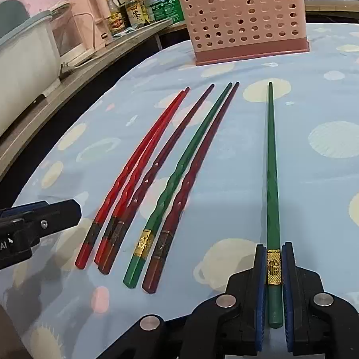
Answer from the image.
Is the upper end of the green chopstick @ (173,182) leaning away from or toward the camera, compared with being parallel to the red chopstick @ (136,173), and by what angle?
Toward by 4 deg.
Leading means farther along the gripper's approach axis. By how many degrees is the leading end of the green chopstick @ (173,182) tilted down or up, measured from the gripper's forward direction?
Up by 36 deg.
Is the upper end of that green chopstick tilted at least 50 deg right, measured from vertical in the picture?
No.
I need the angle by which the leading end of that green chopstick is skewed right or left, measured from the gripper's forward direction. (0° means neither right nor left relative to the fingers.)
Right by 10 deg.
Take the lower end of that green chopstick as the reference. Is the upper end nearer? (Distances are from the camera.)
No.
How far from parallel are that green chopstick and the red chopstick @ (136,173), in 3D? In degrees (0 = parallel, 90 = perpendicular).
6 deg.
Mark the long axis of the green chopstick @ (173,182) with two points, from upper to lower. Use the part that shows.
(231,83) and (128,287)
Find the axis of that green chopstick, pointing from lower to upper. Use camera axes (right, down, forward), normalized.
x=0.38, y=-0.74, z=0.56
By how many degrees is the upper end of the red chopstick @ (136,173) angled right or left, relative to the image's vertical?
Right by 28 deg.
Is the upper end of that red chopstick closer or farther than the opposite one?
Farther.
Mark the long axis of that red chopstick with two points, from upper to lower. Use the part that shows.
(189,87) and (96,266)
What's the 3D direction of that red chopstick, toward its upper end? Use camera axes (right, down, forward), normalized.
x=0.29, y=-0.73, z=0.61
